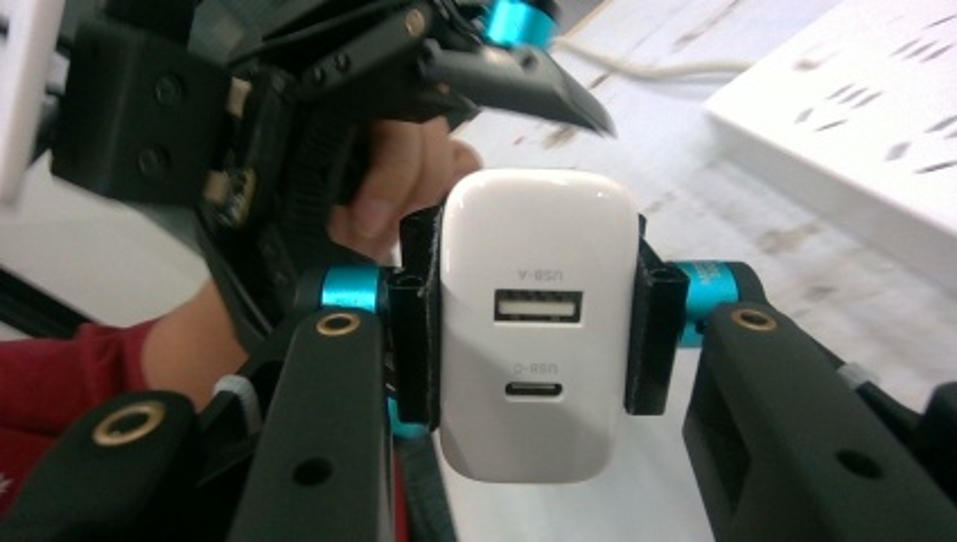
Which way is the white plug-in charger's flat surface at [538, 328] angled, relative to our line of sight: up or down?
down
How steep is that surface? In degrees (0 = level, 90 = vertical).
67°
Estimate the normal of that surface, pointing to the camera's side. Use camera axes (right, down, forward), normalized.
x=-0.03, y=0.18, z=-0.98
